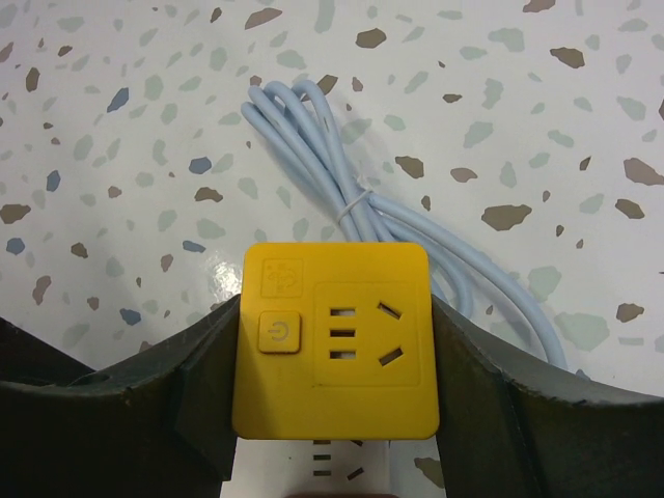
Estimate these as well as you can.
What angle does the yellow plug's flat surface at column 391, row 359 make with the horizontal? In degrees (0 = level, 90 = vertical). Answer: 14°.
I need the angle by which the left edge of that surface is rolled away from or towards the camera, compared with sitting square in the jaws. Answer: 1° towards.
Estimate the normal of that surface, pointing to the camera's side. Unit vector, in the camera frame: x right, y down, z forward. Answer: x=-0.01, y=-0.35, z=-0.94
